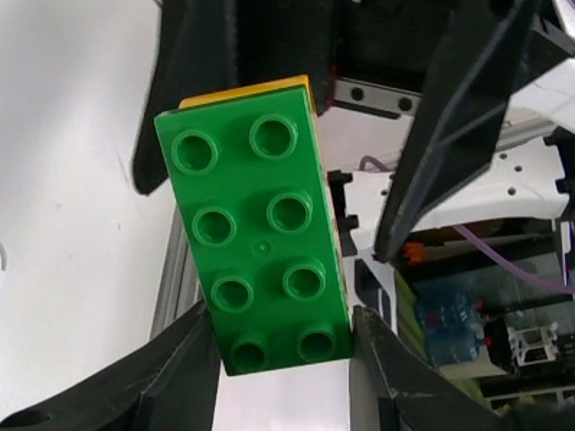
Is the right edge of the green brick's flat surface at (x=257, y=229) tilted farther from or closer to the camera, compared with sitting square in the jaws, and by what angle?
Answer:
2 degrees farther from the camera
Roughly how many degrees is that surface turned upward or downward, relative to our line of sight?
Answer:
17 degrees downward
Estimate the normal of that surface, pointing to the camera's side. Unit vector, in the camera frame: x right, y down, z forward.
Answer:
(0.00, 0.27, -0.96)
